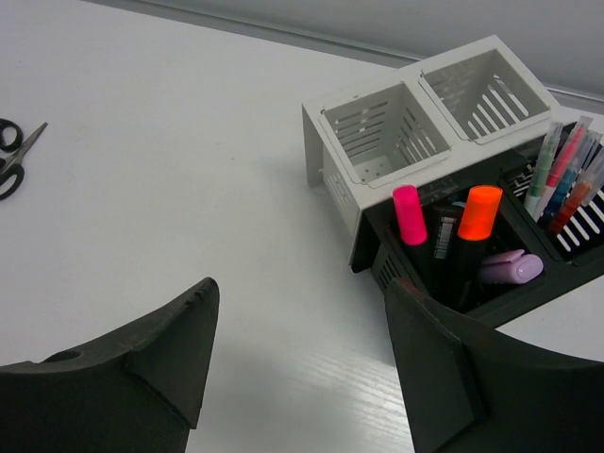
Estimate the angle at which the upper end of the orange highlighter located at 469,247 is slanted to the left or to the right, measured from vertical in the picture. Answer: 17 deg right
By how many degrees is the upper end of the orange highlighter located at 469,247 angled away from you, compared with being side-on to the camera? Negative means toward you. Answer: -29
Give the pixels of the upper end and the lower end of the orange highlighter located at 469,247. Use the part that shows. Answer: 487,184 and 450,308
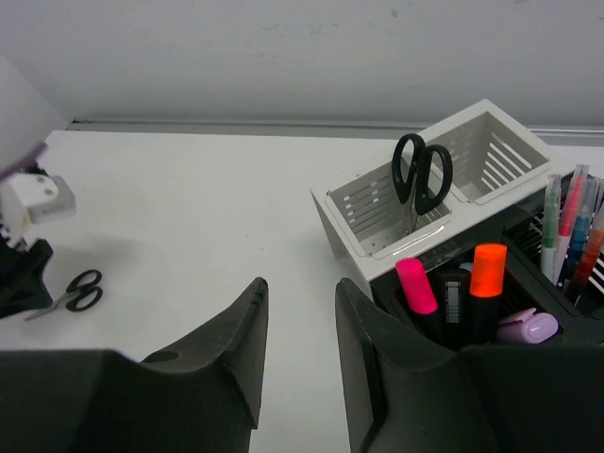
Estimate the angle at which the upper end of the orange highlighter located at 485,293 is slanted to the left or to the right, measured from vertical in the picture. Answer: 7 deg right
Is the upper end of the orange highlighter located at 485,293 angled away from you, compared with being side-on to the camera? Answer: nope
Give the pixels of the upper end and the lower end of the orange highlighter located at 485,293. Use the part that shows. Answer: 491,242 and 479,345
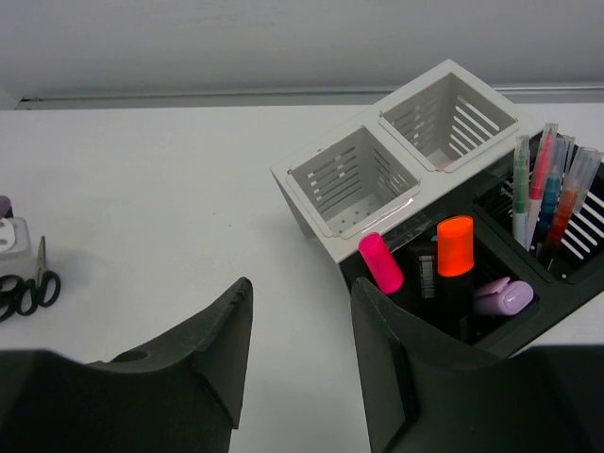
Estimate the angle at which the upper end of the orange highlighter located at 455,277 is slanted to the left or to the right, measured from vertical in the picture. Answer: 4 deg right
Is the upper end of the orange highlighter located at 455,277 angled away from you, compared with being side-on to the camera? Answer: nope
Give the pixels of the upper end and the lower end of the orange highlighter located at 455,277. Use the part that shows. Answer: 459,216 and 450,340
